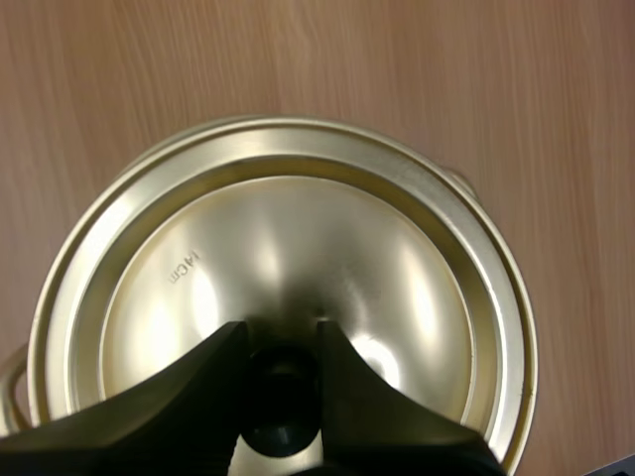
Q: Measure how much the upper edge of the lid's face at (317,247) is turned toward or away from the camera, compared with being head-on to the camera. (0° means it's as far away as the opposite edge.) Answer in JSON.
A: {"direction": "toward", "degrees": 3}
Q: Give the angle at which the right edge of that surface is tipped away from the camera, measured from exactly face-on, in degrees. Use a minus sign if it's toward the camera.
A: 4
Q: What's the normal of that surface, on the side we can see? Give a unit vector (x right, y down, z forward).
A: [0.07, 0.03, -1.00]
